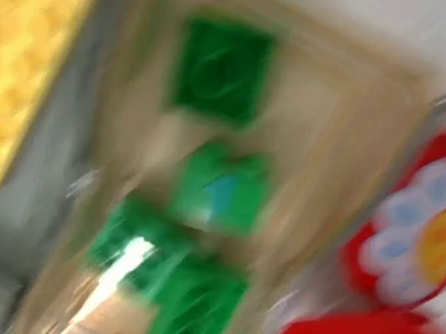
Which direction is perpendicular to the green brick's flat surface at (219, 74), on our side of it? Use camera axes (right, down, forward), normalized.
[-0.18, 0.12, -0.98]

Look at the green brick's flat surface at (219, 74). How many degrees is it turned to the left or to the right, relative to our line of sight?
11° to the left

